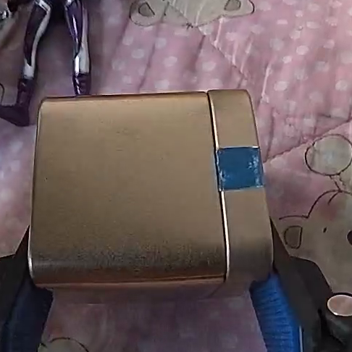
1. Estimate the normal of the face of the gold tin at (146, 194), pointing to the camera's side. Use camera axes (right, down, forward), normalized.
[0.02, -0.33, -0.94]
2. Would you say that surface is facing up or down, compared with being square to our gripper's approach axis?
up
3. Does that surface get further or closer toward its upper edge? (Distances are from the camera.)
further
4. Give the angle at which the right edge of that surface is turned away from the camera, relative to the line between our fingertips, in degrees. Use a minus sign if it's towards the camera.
-2
